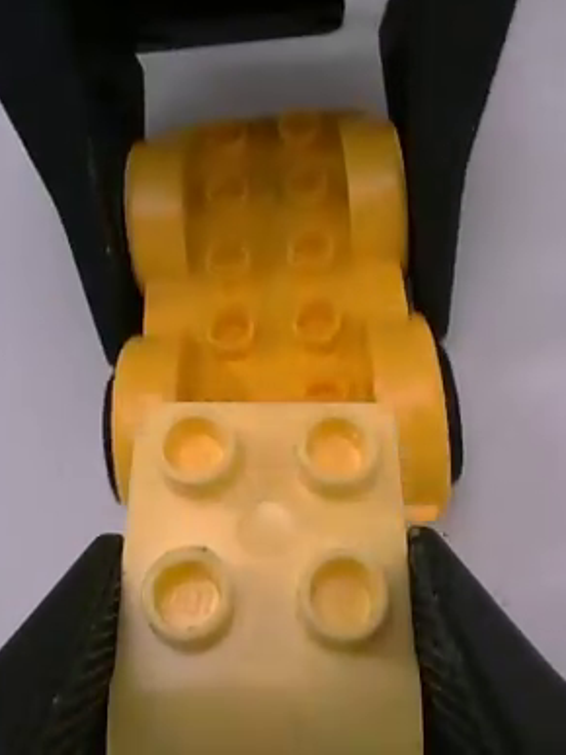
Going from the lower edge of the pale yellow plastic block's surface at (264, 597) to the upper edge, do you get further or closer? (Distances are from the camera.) further
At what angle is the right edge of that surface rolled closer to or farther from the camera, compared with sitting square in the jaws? farther by 1°
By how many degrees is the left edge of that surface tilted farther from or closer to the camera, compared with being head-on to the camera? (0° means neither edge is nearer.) 0°
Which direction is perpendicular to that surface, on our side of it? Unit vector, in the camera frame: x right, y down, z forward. [0.02, -0.46, -0.89]
